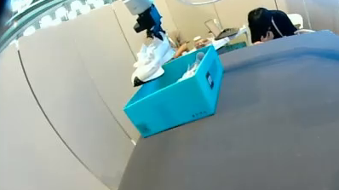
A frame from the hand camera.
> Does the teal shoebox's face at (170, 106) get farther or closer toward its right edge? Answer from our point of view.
closer
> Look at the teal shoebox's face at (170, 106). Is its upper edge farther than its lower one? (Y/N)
N
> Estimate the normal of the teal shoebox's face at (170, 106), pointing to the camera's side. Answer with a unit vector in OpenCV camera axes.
x=-0.28, y=0.52, z=-0.81
